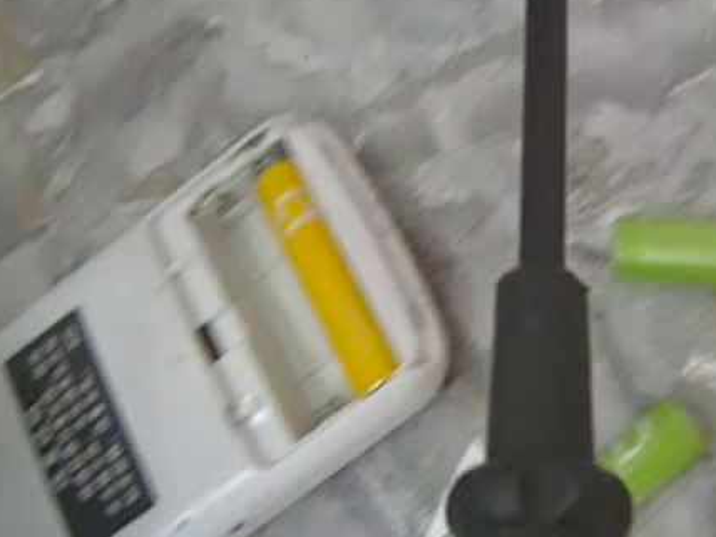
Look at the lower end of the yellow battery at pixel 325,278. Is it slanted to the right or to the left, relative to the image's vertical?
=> Right
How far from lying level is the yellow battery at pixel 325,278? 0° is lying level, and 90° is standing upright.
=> 0 degrees
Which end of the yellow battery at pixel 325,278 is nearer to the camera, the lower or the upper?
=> Lower
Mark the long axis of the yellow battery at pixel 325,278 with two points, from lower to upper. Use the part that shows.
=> 380,387 and 269,166
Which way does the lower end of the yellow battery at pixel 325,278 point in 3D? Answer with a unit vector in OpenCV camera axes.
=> [0.44, 0.82, -0.36]
